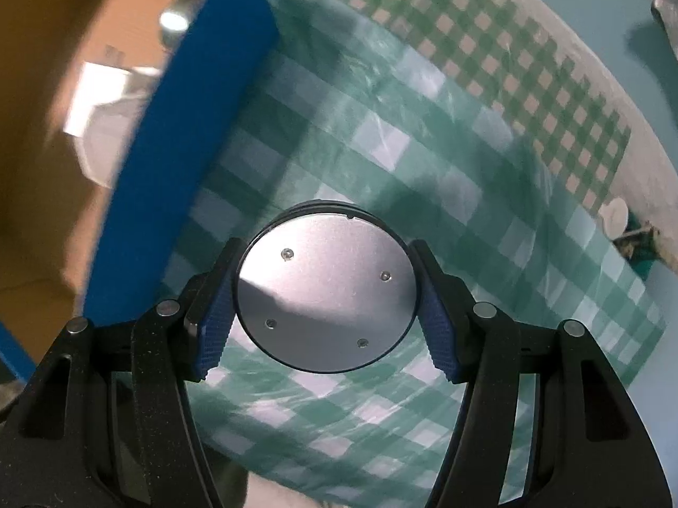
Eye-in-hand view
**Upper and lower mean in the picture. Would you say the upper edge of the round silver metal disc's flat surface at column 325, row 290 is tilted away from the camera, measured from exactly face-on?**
No

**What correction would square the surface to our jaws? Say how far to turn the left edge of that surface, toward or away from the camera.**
0°

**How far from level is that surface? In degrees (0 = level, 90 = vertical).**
2°

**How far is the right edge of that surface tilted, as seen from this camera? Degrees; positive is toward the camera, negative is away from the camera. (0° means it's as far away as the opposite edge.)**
0

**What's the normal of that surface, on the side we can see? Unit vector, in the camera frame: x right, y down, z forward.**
[0.04, 0.27, -0.96]

